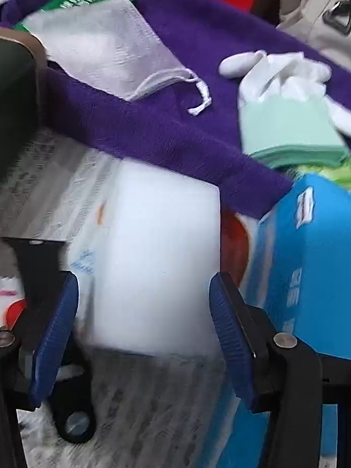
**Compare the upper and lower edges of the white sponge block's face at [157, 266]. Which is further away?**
the upper edge

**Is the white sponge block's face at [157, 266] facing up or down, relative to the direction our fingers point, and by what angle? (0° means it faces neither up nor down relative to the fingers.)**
44° up

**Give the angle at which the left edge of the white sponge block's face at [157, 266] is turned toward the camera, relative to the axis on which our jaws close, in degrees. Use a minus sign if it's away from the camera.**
11

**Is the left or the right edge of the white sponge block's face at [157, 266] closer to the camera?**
the left edge

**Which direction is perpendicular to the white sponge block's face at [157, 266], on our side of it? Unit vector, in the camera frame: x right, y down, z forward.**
(0.28, -0.39, -0.88)

